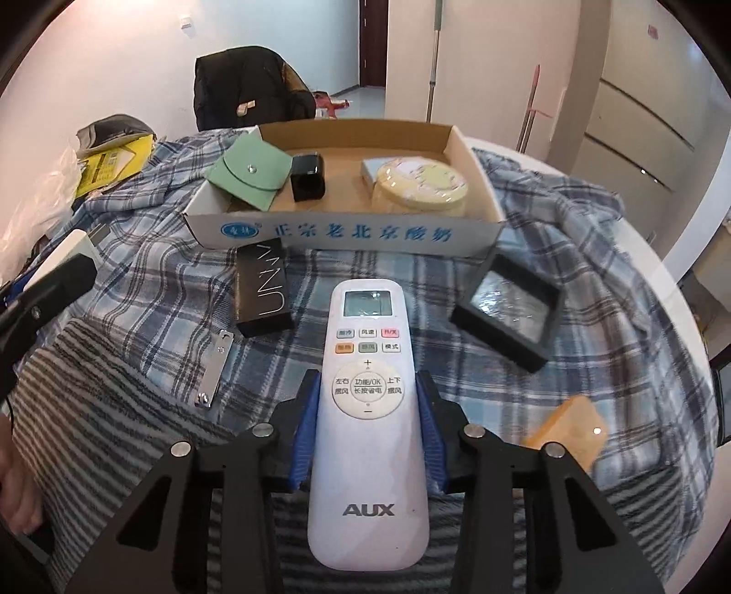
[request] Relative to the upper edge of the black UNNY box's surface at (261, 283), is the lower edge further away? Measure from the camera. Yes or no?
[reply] No
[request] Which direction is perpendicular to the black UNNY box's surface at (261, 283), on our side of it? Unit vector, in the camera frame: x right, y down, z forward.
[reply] x=0.02, y=-0.59, z=-0.81
